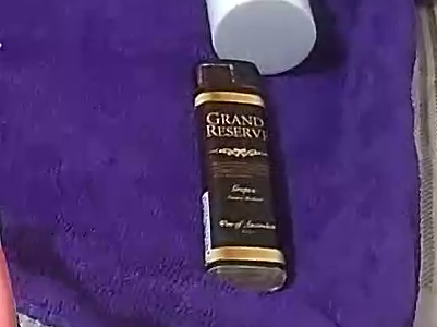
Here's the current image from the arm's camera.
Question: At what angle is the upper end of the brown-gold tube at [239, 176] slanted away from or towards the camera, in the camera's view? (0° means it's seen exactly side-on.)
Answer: 35° away from the camera

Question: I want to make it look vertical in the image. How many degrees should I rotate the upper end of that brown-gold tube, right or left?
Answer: turn it 7° right

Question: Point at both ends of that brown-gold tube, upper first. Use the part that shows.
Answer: [220, 59] and [251, 294]

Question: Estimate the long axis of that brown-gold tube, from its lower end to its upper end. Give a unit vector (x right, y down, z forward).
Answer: x=-0.09, y=-0.81, z=0.58

